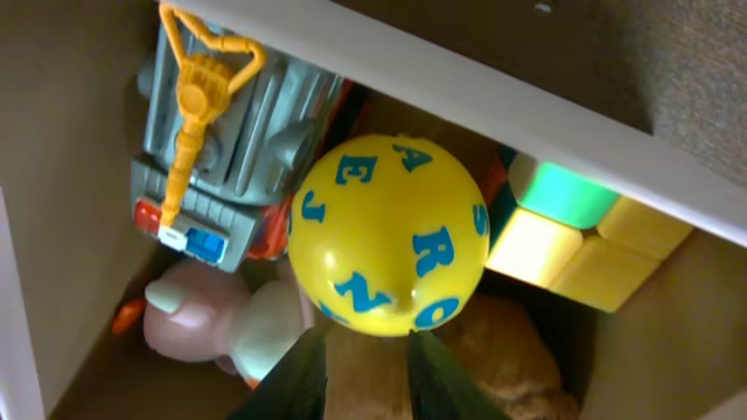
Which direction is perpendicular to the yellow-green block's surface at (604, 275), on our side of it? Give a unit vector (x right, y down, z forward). [-0.16, 0.47, -0.87]
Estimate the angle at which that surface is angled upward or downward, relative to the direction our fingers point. 4 deg down.
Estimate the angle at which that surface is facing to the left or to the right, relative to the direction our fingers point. 9 deg left.
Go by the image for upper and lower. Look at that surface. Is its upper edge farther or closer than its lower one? Closer.
